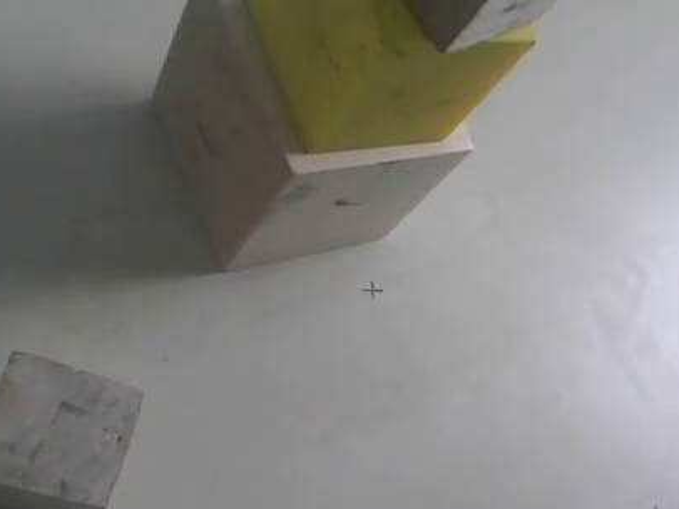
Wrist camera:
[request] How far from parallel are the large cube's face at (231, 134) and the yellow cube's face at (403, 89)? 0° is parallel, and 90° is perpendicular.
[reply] 88°.
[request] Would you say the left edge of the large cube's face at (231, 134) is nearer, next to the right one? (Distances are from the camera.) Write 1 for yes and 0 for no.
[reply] 0
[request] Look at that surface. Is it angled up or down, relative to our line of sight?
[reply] Down.
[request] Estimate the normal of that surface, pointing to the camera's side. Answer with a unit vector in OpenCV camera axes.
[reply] [-0.83, 0.20, -0.52]
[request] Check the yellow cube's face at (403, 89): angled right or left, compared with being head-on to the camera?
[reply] Right.
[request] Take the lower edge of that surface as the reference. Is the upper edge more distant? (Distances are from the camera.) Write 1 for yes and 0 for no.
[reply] 0
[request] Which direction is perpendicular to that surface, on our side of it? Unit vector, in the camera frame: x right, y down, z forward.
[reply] [0.35, 0.89, -0.29]
